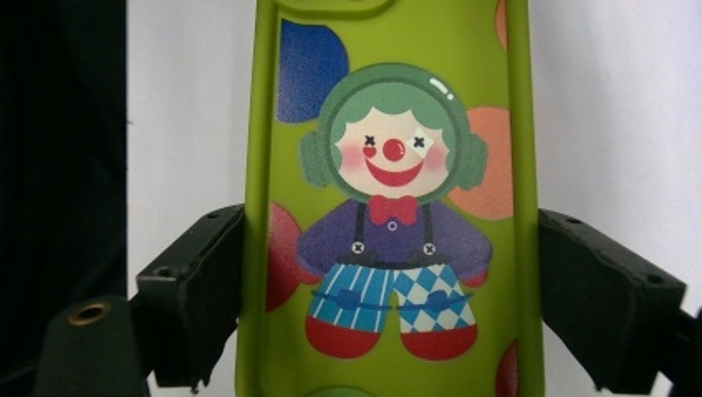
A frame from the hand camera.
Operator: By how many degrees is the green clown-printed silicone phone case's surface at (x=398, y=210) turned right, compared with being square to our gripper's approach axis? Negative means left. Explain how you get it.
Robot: Normal (right, down, forward): x=0.00, y=-0.15, z=-0.99
Fingers: x=-0.01, y=-0.31, z=0.95
Result: -1
